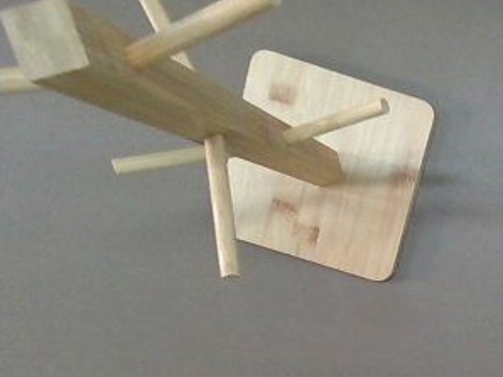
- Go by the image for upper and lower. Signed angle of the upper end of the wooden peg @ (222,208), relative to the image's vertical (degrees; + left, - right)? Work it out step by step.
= Ends: upper (213,135); lower (230,276)
Result: 7
